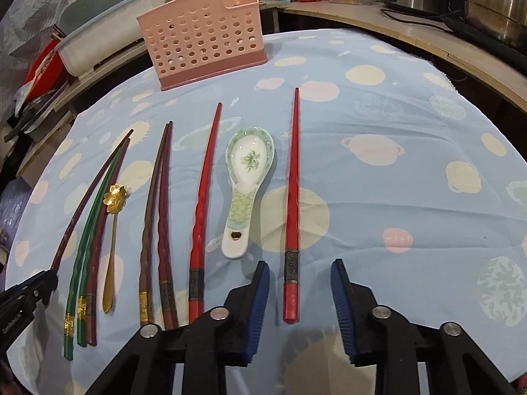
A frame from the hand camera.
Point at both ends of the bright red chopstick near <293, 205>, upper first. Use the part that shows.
<296, 87> and <291, 323>

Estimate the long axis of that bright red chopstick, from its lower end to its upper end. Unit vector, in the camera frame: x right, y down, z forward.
x=0.09, y=-0.78, z=0.62

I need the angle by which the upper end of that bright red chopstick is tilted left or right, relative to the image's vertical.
1 degree right.

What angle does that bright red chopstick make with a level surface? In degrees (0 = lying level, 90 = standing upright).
1 degree.

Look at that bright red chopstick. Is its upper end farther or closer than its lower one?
Farther.

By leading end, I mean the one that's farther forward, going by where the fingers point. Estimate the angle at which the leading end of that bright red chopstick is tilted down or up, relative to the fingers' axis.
39 degrees up.

